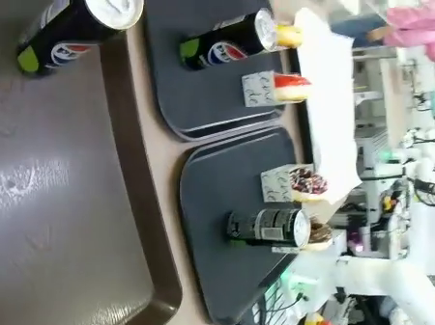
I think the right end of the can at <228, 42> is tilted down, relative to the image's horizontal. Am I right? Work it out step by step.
Ends: right <276, 26>; left <181, 60>
Result: Nope

